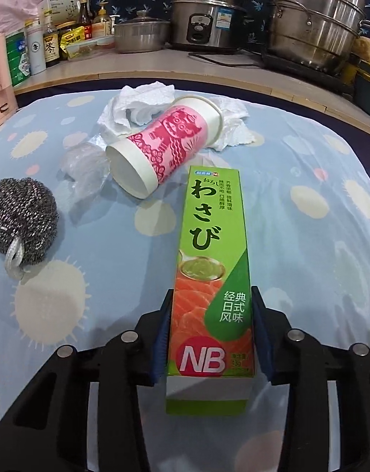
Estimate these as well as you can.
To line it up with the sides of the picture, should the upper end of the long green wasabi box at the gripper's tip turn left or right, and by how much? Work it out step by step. Ends: upper 214,166; lower 208,416
Result: turn it 2 degrees left
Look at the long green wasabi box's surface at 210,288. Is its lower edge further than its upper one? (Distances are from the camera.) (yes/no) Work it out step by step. Normal (right, down, forward): x=0.03, y=-0.60, z=-0.80
Result: no
